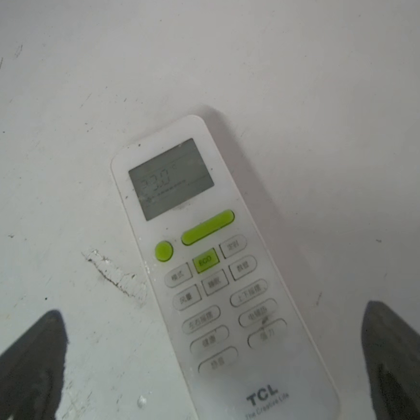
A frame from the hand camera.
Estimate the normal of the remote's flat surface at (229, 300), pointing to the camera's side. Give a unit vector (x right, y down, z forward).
x=-0.05, y=-0.18, z=-0.98
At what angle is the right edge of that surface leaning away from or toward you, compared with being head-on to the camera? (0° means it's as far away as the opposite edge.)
0°
